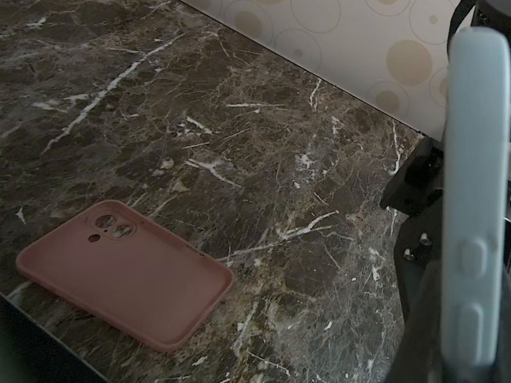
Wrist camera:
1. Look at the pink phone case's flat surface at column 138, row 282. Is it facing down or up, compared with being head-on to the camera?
up
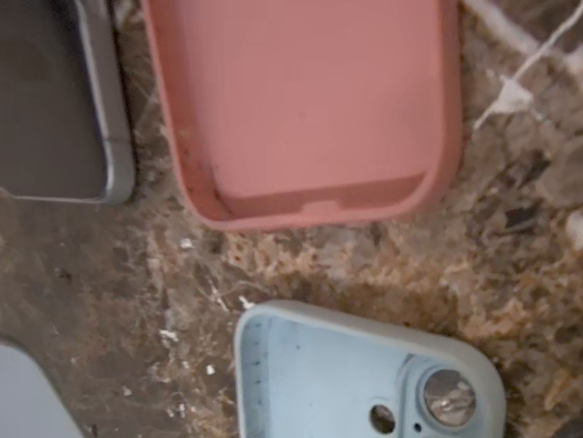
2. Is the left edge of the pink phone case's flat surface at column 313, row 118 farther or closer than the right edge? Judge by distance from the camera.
farther
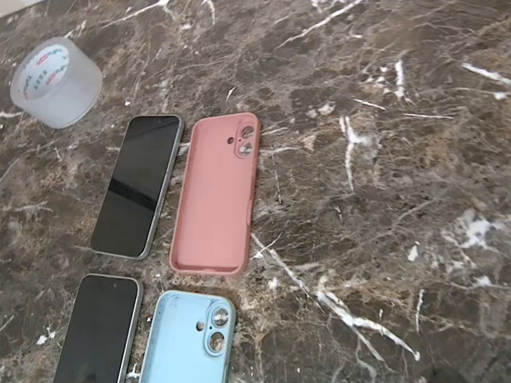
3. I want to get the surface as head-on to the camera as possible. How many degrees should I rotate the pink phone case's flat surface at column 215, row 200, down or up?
turn it down by 22°
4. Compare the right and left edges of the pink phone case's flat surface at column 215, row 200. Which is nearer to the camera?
right
